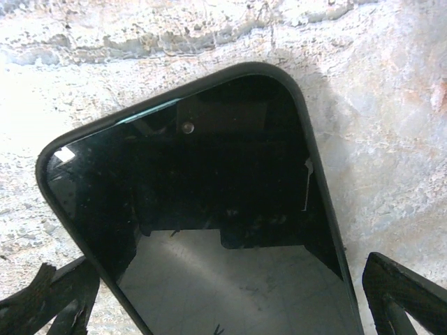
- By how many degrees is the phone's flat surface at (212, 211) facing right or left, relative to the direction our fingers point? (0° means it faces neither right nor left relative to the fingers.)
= right by 3 degrees
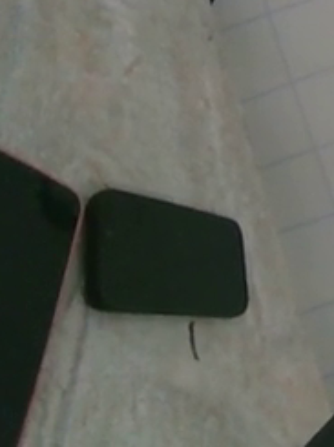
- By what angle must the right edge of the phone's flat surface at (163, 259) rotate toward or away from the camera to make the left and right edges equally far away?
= turn it toward the camera by 52 degrees
